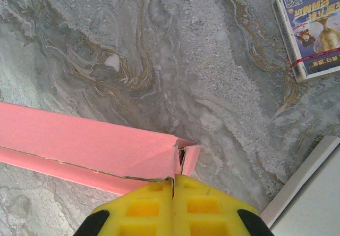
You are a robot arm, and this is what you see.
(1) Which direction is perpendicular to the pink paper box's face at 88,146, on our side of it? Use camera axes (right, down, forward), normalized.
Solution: (-0.10, -0.55, -0.83)
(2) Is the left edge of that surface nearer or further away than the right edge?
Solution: Further away
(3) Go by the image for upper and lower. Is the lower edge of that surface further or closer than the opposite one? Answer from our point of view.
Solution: Closer
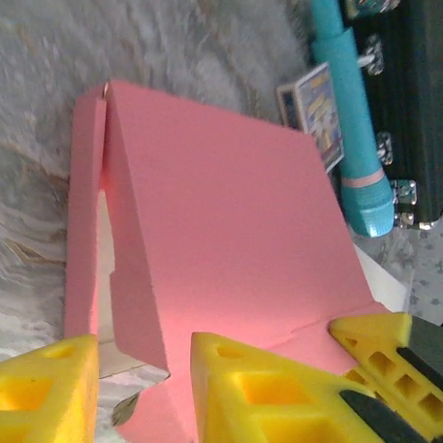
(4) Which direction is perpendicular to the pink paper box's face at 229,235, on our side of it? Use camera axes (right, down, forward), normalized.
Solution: (0.72, -0.33, -0.61)
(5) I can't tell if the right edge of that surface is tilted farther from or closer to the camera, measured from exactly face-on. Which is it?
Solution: Farther
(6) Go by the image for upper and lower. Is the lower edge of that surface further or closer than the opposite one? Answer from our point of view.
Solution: Closer
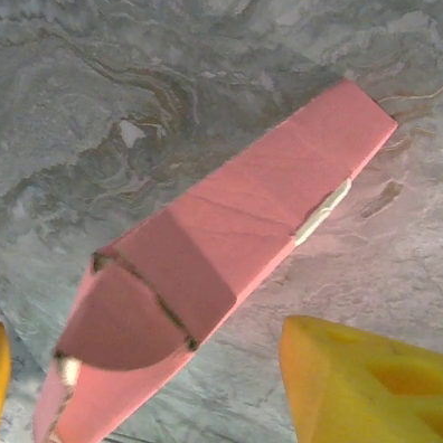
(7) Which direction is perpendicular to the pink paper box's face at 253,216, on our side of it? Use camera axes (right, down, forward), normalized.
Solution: (0.38, -0.51, -0.77)
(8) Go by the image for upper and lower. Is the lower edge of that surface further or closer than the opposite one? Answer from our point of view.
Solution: Closer
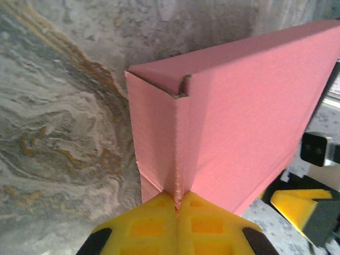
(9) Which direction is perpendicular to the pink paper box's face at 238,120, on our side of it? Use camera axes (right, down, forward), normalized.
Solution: (0.66, 0.44, -0.61)
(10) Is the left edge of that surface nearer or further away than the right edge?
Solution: Nearer
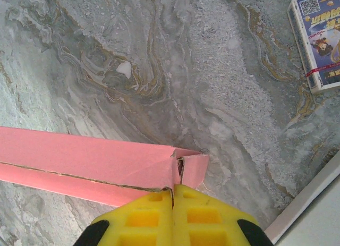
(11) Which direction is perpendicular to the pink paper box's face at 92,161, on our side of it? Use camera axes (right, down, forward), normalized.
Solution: (-0.22, -0.66, -0.72)
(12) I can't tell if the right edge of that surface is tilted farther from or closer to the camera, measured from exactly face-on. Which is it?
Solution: Closer
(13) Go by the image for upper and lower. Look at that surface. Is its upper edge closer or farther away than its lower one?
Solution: Farther away
